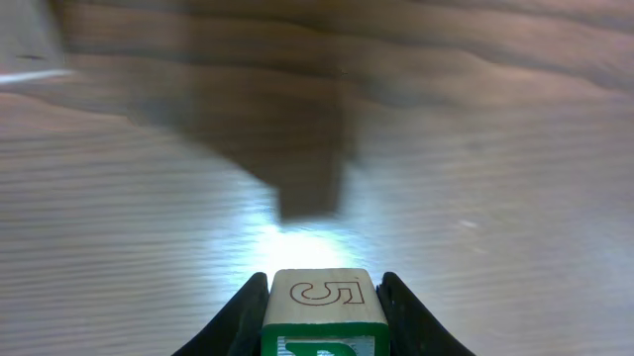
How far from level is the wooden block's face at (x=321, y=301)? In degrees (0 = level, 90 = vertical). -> 80 degrees
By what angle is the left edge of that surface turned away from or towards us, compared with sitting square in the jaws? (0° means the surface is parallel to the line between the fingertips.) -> 2 degrees away
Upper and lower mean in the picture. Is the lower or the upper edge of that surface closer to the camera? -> lower
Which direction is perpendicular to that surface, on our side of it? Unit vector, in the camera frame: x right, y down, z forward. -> [-0.02, -0.98, -0.20]
